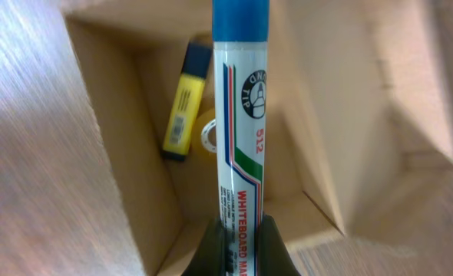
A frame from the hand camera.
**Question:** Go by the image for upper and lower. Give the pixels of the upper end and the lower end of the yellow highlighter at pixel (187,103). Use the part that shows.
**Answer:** (201,45) and (173,159)

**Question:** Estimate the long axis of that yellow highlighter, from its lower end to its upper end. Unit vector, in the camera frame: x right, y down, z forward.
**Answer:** x=0.25, y=-0.96, z=-0.09

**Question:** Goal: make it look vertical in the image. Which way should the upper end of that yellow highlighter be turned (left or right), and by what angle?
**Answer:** Turn it 14° left.

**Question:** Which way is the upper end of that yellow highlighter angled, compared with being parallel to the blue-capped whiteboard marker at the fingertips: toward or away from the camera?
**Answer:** Away.

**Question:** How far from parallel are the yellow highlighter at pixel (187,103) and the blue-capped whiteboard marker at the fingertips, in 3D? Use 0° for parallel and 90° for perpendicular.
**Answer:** 20°.

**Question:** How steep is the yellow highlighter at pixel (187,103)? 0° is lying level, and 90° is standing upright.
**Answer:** 0°.

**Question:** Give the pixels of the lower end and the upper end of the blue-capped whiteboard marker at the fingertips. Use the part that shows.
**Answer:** (241,275) and (240,0)

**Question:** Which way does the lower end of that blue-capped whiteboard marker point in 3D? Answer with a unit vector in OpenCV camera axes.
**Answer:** x=0.02, y=0.95, z=0.30

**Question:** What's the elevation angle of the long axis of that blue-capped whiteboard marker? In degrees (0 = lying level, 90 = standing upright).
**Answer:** 14°.

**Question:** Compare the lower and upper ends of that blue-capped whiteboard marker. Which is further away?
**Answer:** Lower.

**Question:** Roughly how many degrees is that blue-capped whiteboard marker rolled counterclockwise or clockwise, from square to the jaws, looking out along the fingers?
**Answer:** 0°.

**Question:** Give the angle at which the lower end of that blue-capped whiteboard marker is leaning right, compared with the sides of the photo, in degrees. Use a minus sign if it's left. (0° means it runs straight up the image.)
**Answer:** 0

